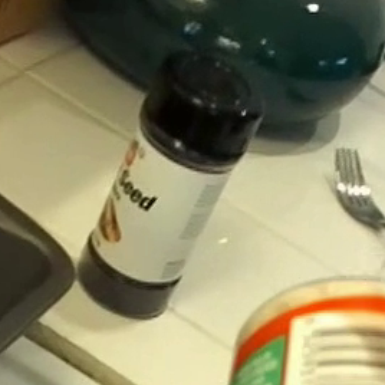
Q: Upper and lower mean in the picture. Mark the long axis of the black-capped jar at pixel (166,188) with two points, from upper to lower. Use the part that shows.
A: (222,59) and (112,310)
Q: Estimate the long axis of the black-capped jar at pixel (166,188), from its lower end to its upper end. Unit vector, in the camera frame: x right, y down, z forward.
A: x=0.37, y=-0.79, z=-0.49
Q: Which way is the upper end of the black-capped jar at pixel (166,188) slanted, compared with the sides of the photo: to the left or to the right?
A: right
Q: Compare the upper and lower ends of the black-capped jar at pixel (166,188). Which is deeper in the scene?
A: lower
